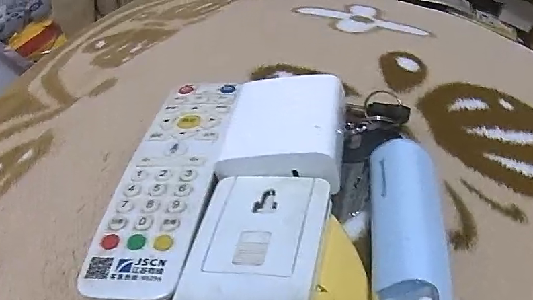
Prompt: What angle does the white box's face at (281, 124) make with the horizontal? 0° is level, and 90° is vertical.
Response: 13°.

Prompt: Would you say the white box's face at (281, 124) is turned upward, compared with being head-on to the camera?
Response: Yes.

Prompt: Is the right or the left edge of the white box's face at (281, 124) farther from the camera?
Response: The left edge.

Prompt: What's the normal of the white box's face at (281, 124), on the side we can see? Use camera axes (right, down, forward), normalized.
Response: [-0.23, -0.69, -0.68]

